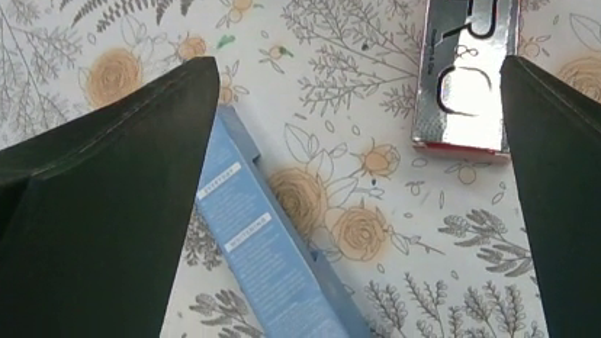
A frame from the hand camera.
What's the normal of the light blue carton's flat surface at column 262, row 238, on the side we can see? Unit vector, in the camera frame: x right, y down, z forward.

(-0.32, -0.07, -0.94)

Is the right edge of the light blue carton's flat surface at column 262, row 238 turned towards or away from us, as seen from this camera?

Towards

